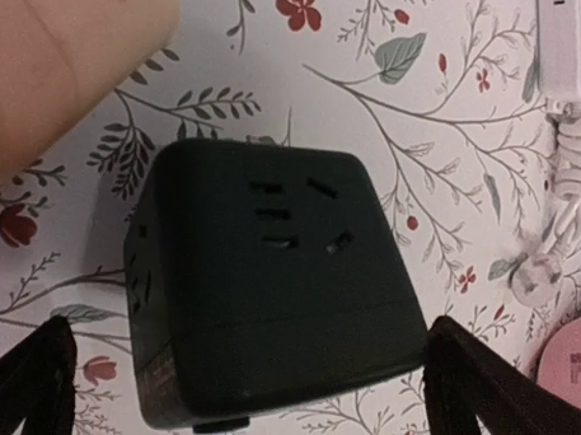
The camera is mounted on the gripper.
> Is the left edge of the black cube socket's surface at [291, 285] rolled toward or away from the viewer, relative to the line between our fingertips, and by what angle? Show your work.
Normal (right, down, forward): [0.45, -0.48, -0.76]
Line between the fingertips: [1.00, -0.01, 0.09]
Result: Toward by 22 deg.
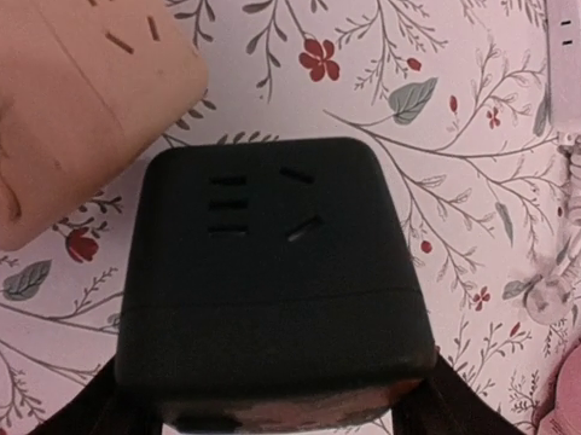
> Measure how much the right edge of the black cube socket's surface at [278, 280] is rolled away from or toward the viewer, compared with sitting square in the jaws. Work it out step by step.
Normal (right, down, forward): [0.06, -0.58, -0.81]
Line between the fingertips: [1.00, 0.00, 0.03]
Result: Away by 2 deg.
